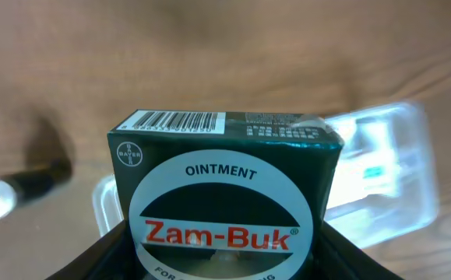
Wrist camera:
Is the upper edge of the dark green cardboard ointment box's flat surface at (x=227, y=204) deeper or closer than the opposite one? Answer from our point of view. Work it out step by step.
Normal (right, down, forward): x=-0.04, y=0.32, z=-0.95
Result: Closer.
